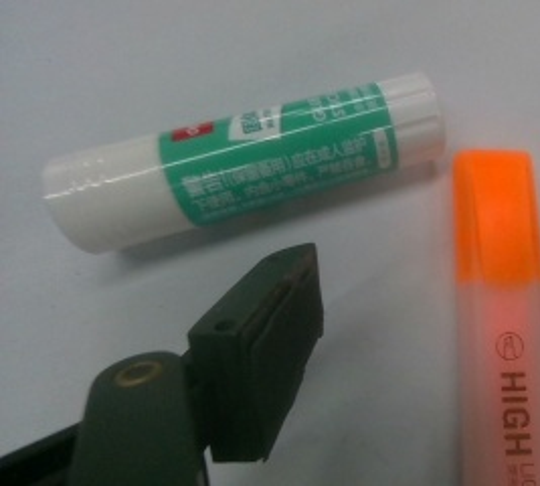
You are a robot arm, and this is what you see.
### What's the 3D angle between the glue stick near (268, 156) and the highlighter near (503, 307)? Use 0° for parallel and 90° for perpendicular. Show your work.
Ends: right (440, 104); left (54, 220)
Axis, left to right (right, down, forward): [0.93, -0.32, -0.17]
Other ends: upper (492, 147); lower (514, 485)
Other axis, lower to upper: [0.08, -0.96, 0.26]
Result: 70°

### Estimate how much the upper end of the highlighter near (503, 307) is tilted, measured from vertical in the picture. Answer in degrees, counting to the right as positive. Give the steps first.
Ends: upper (492, 147); lower (514, 485)
Result: -4

